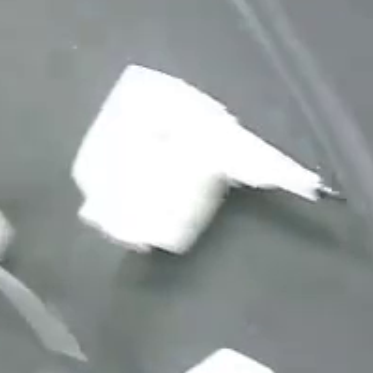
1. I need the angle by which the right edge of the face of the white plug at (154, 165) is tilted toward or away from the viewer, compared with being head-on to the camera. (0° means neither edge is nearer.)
6° toward the viewer
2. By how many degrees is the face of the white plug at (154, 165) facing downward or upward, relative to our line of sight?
2° upward
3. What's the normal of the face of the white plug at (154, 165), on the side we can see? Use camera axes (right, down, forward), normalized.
[-0.07, -0.02, -1.00]
